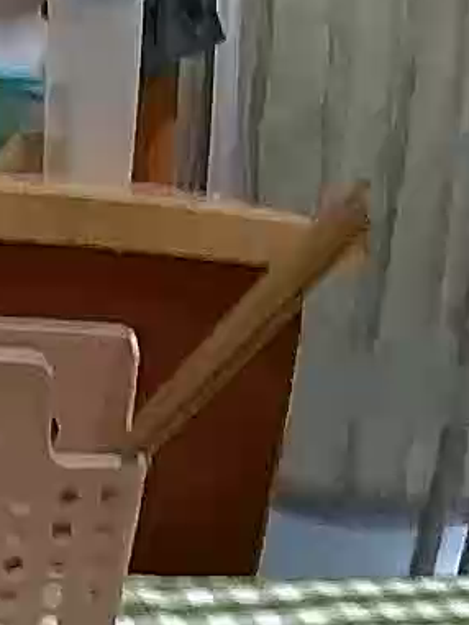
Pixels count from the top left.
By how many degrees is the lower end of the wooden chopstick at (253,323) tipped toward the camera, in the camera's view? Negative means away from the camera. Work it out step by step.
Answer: Ends: lower (130,450); upper (370,193)
Axis, upper to lower (right, down, forward): (-0.66, 0.70, 0.28)
Result: -16
